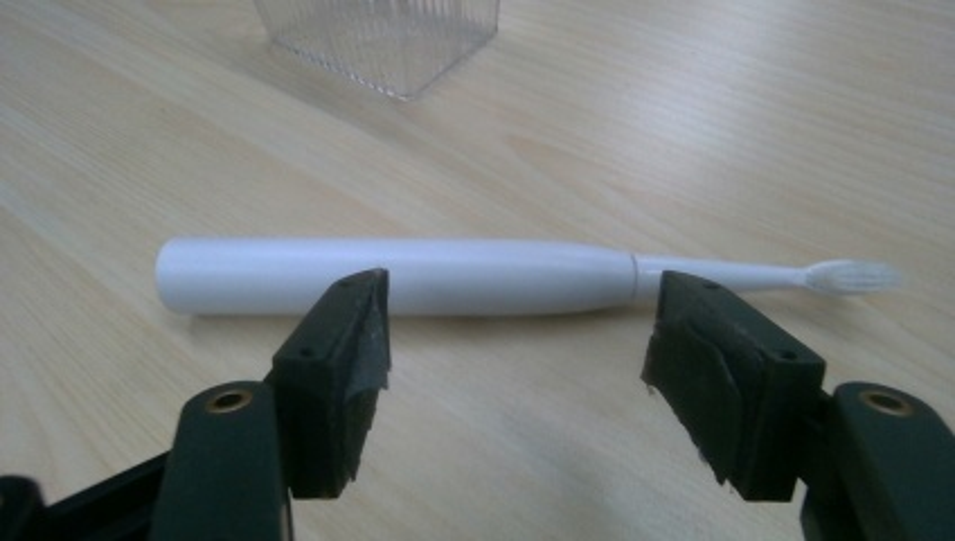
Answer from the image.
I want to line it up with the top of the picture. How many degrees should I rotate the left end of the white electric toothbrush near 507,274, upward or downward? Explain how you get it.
Ends: left 156,269; right 895,280
Result: Turn it 1° down
